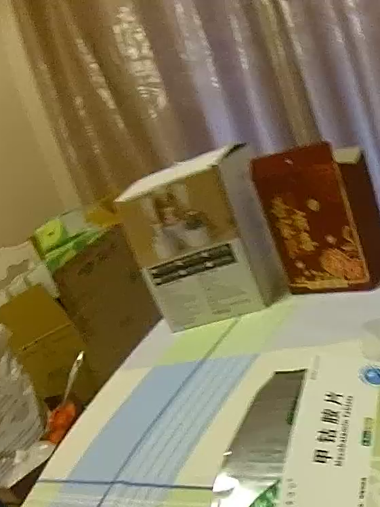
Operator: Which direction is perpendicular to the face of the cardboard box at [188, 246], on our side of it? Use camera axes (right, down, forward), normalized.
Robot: (-0.35, 0.37, -0.86)
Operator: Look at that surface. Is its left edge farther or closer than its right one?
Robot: farther
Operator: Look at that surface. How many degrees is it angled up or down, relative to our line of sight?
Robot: down by 23°
